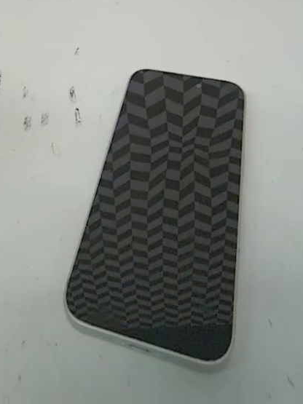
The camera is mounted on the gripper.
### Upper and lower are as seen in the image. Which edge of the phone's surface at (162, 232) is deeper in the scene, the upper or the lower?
Upper.

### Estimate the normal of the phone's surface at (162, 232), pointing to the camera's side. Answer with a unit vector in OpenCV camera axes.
[0.02, -0.58, -0.81]

